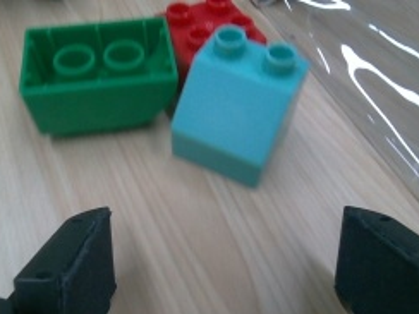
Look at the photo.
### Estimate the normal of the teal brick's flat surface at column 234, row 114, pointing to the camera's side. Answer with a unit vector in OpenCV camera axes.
(-0.28, 0.13, -0.95)

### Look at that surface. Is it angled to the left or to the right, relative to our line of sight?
to the left

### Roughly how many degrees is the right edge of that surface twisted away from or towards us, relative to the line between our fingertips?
towards us by 19 degrees

